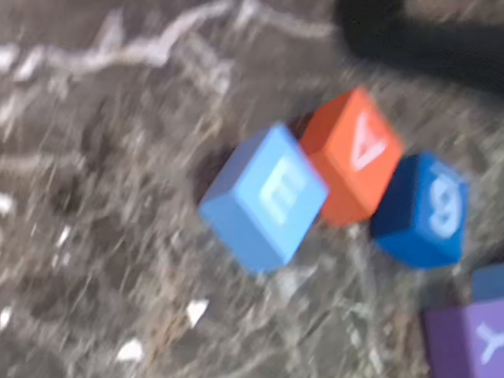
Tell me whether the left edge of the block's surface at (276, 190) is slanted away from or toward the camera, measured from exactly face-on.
toward
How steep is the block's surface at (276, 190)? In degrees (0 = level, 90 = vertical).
2°
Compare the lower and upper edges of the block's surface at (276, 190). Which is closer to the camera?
lower
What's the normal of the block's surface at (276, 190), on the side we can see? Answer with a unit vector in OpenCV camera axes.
[0.74, -0.27, -0.61]
